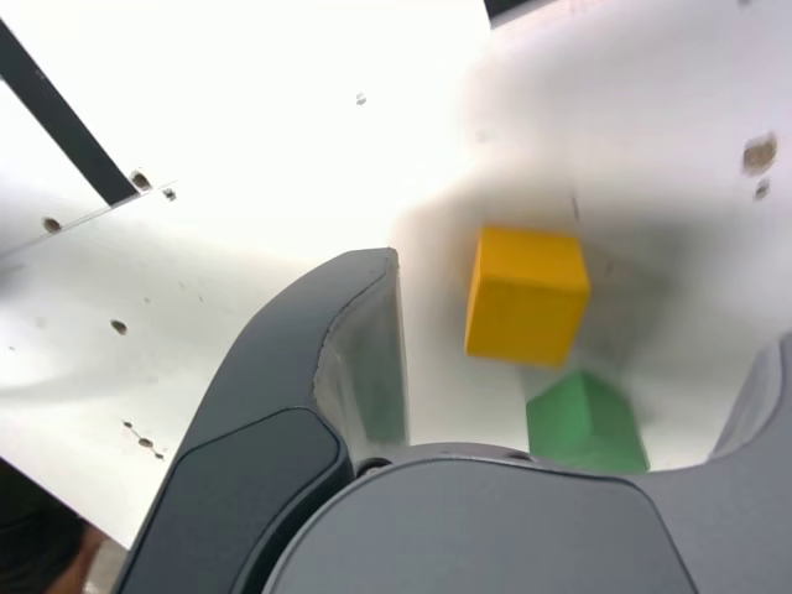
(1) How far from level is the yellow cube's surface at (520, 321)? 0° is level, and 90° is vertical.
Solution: 2 deg
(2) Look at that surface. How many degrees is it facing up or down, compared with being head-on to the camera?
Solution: 38 deg down
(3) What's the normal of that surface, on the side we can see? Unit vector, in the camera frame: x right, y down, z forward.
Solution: (-0.15, 0.57, -0.80)
